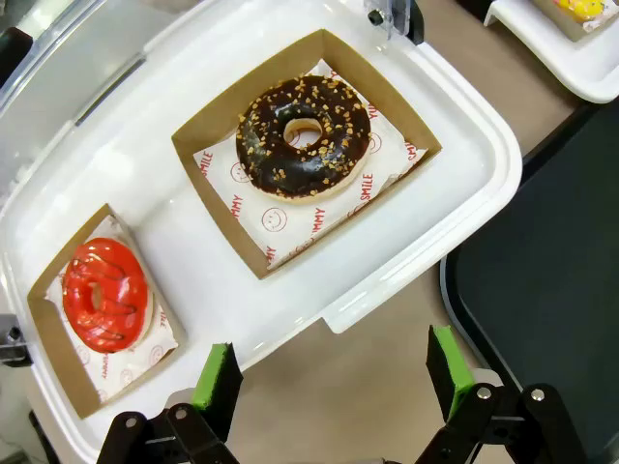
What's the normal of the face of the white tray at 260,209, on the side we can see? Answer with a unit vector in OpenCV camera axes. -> (-0.18, -0.14, -0.97)
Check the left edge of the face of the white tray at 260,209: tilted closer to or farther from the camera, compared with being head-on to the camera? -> farther
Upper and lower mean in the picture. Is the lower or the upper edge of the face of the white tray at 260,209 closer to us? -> the lower edge
